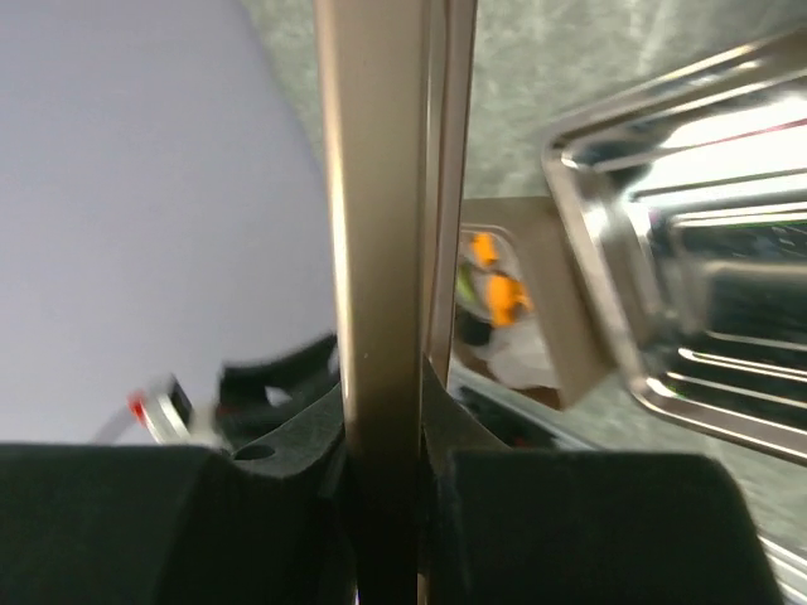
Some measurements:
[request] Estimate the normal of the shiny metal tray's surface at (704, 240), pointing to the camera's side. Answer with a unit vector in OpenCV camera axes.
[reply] [-0.80, 0.51, -0.33]
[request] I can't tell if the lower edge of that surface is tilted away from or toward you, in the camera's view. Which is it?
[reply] Away from me
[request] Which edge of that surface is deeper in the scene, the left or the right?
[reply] The left edge
